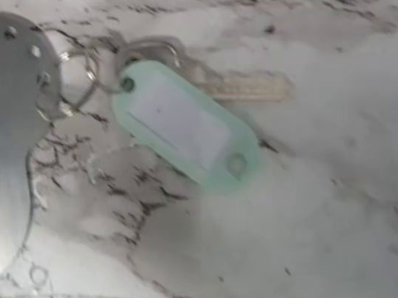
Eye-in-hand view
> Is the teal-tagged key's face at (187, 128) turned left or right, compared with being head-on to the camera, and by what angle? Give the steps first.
Normal (right, down, forward): (0.16, 0.06, -0.99)
Result: right by 8 degrees
